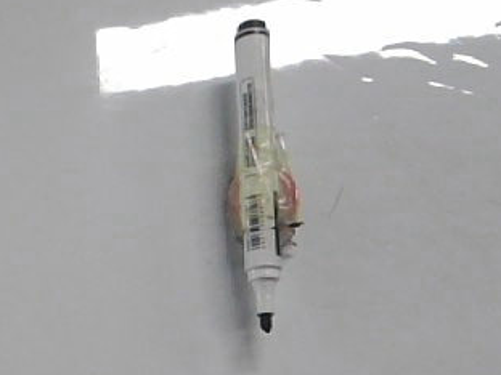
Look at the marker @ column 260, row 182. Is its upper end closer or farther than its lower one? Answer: Farther
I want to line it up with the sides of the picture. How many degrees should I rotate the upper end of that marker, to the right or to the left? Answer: Turn it to the right by 4 degrees
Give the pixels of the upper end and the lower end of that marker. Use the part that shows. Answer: column 249, row 20 and column 272, row 332
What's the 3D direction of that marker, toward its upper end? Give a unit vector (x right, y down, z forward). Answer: (-0.09, -0.94, 0.33)
